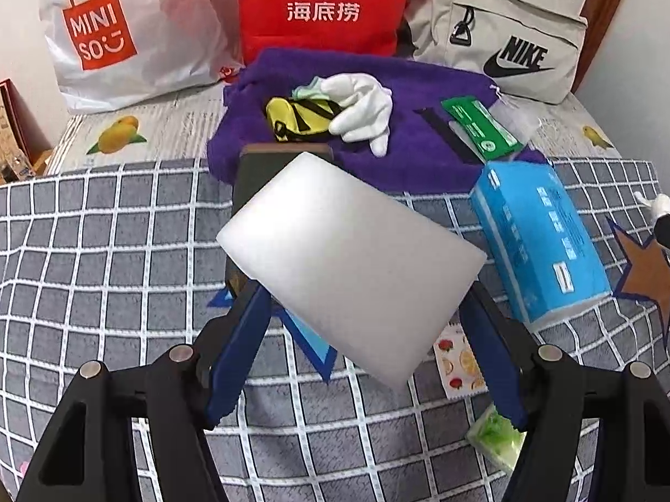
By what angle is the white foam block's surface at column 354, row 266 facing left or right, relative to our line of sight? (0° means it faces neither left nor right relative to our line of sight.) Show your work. Normal (right, down, forward): x=-0.07, y=-0.40, z=-0.92
Result: 1° left
